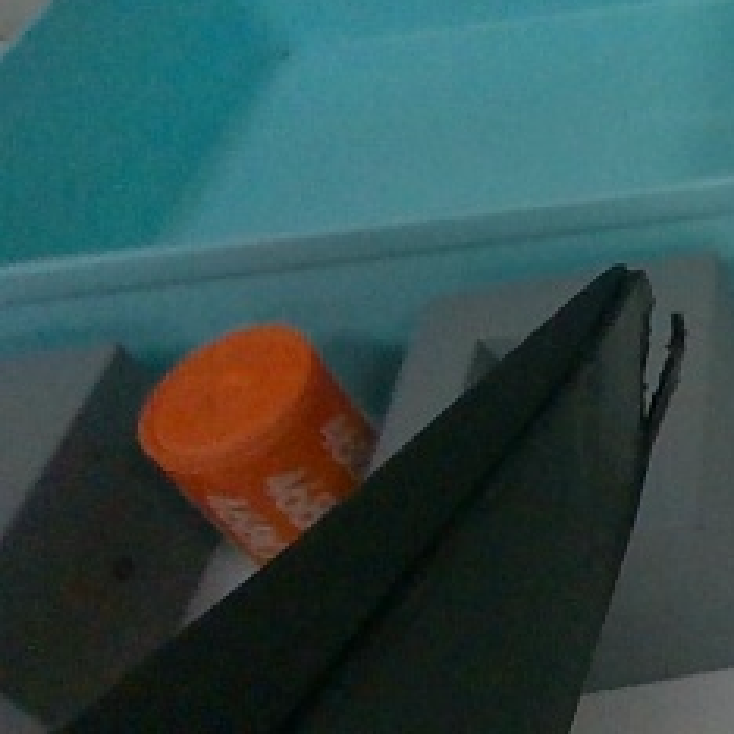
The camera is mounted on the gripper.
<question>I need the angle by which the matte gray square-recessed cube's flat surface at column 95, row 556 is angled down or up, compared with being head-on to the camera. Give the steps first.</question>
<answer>Normal (right, down, forward): (0.89, -0.06, -0.46)
Result: 1° up</answer>
